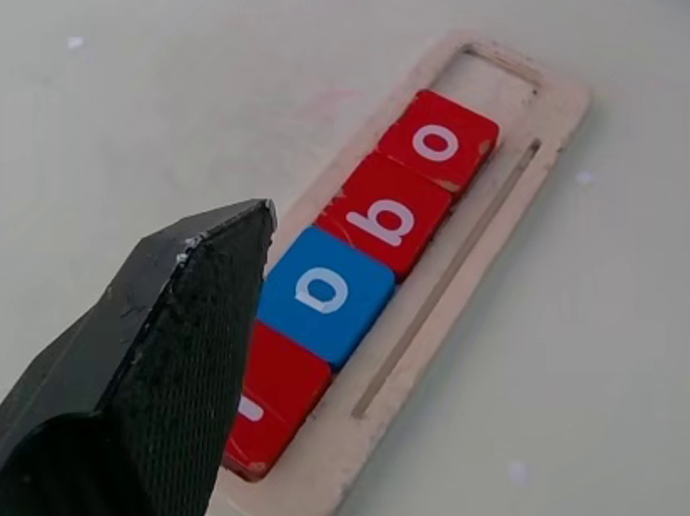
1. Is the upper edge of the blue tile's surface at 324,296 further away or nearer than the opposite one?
further away
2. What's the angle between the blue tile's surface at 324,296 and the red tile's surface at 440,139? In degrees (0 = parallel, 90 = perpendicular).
3 degrees
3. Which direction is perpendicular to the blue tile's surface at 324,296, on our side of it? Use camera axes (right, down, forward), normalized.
[-0.03, -0.45, -0.89]
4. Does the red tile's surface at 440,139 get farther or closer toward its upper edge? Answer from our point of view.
farther
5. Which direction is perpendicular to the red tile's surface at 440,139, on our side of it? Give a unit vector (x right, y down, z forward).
[-0.04, -0.41, -0.91]
